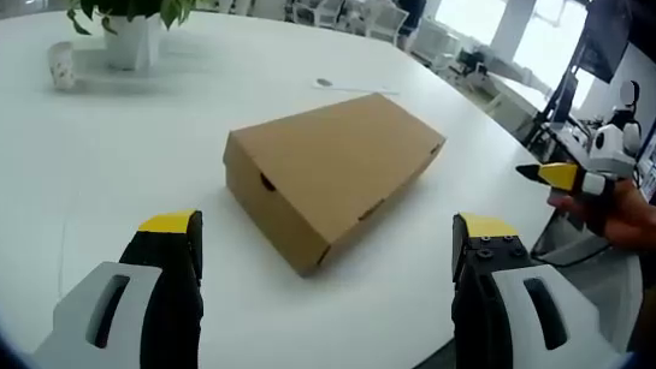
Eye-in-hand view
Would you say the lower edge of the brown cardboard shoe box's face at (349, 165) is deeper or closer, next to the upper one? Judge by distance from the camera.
closer

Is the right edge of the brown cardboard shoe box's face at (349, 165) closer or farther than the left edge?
farther

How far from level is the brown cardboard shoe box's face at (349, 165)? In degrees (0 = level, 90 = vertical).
1°

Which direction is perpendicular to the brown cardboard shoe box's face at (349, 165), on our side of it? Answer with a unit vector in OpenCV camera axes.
(0.29, -0.64, -0.72)

